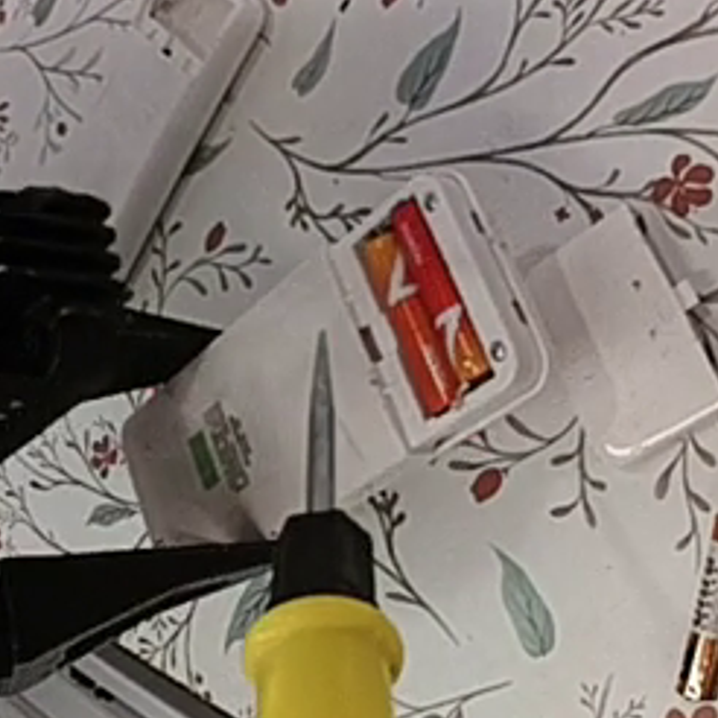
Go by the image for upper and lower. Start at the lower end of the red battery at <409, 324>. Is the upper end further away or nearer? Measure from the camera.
Further away.
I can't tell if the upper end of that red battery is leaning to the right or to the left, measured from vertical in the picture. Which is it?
Left.
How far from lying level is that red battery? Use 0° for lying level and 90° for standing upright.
2°.
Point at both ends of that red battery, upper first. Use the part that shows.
<371, 237> and <446, 412>
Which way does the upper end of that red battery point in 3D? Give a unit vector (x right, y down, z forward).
[-0.35, -0.88, 0.32]
